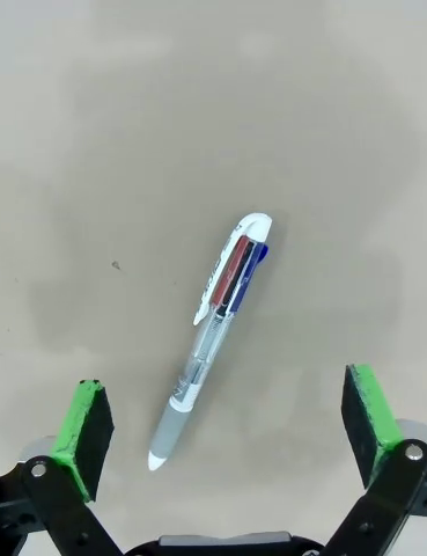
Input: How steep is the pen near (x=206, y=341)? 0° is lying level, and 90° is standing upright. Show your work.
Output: Ends: upper (x=257, y=211); lower (x=154, y=471)
Axis, lower to upper (right, down, forward): x=0.32, y=-0.85, z=-0.41
Up: x=0.02, y=0.45, z=-0.89
Result: 1 degree.
